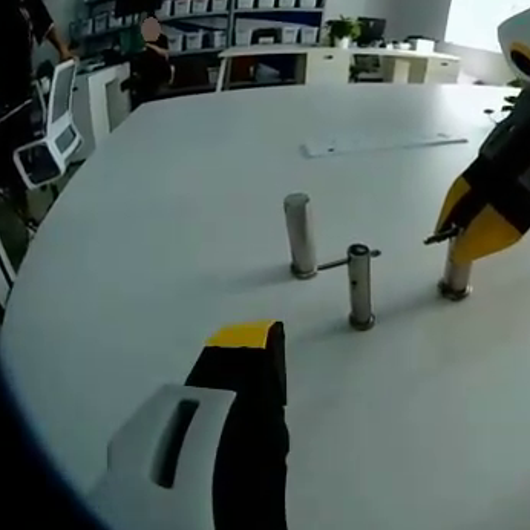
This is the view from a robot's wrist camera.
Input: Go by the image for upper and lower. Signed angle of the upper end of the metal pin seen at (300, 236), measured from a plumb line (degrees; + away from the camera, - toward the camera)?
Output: 1
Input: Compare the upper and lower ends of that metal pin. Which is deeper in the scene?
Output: lower
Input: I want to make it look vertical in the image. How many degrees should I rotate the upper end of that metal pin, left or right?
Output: turn it 8° right
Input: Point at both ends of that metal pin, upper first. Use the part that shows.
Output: (295, 193) and (306, 278)
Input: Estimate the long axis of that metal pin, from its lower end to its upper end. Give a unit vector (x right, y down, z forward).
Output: x=-0.18, y=-0.77, z=-0.61
